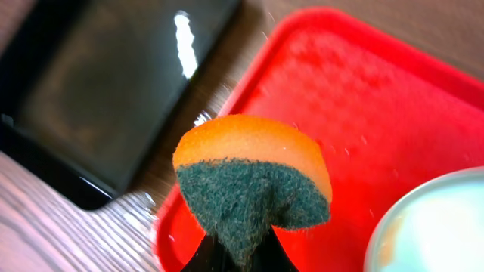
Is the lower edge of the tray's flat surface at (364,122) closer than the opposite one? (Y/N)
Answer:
Y
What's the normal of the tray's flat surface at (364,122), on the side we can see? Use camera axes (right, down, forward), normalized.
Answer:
[-0.11, -0.10, -0.99]
